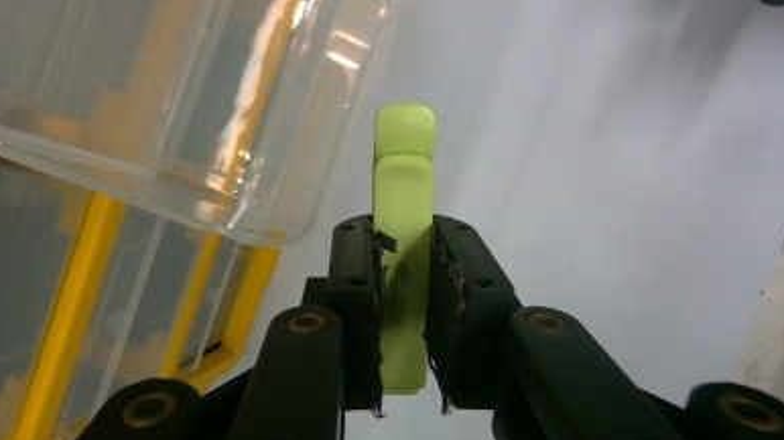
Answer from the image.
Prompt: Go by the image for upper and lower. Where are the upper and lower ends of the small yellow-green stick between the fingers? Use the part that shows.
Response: [406, 104] and [404, 395]

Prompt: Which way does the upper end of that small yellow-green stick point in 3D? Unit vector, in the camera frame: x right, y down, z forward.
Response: x=-0.01, y=-0.96, z=-0.27

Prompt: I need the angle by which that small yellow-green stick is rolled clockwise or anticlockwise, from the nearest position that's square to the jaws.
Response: 2 degrees anticlockwise

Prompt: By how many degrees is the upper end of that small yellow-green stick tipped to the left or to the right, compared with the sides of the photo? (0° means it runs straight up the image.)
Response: 0 degrees

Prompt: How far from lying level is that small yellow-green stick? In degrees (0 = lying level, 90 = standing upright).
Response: 19 degrees

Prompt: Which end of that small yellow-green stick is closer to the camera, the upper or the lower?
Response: the upper end

